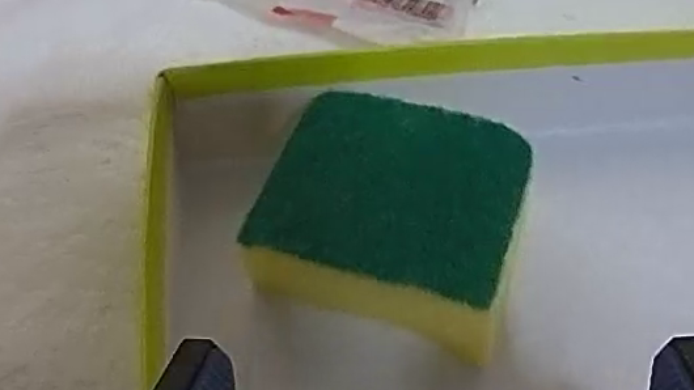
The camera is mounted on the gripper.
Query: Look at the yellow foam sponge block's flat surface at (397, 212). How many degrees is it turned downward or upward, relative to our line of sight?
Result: Upward by 34°
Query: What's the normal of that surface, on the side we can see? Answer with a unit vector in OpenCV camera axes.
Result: [-0.02, -0.57, -0.82]
